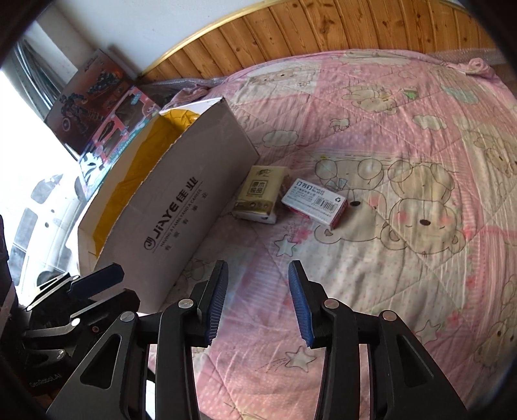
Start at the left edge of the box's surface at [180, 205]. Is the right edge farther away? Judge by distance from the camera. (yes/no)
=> yes
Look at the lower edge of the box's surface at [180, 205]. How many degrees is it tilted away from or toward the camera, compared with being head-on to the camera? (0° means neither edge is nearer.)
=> 19° away from the camera
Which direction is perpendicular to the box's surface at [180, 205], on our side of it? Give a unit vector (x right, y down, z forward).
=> (0.73, 0.31, -0.61)
